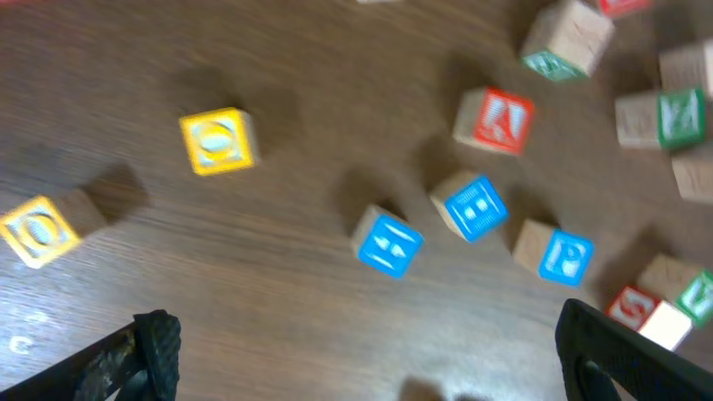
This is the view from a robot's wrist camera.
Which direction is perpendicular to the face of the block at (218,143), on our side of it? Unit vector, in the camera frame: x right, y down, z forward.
[0.11, 0.19, -0.98]
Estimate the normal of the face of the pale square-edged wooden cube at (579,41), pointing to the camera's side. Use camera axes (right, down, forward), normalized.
[0.12, 0.19, -0.97]
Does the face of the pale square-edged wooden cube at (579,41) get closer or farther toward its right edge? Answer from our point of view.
Farther
